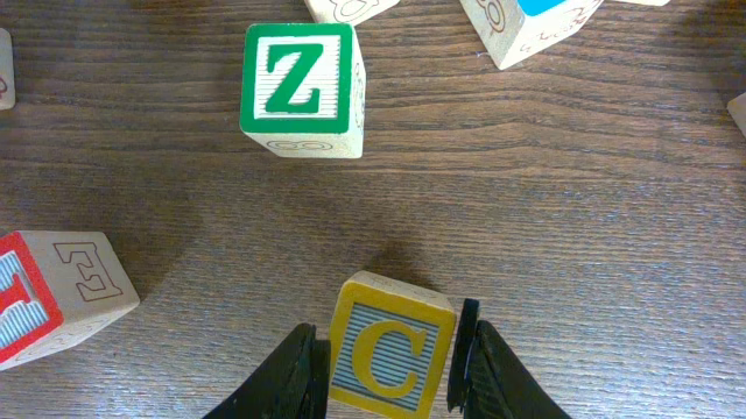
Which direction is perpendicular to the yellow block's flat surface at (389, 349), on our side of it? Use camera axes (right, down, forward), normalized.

(-0.08, -0.07, -0.99)

